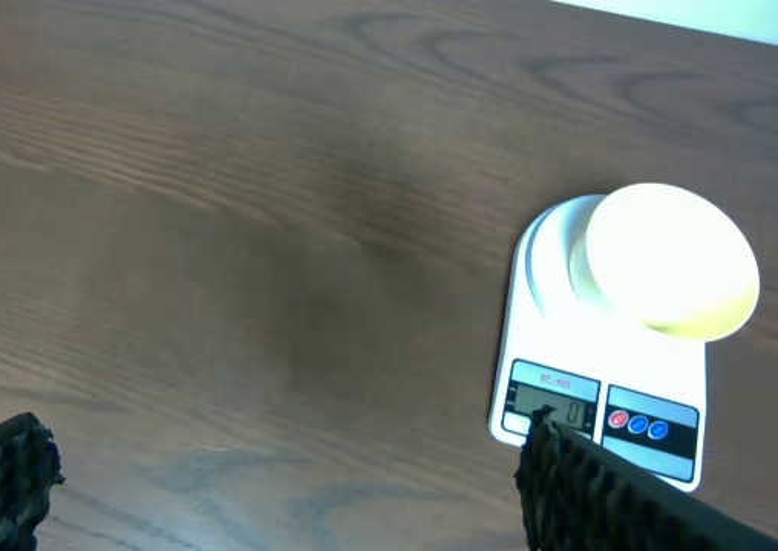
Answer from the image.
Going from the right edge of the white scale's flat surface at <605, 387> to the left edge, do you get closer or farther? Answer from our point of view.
closer
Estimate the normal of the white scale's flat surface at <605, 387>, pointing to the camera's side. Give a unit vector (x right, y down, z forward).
[0.17, -0.25, -0.95]
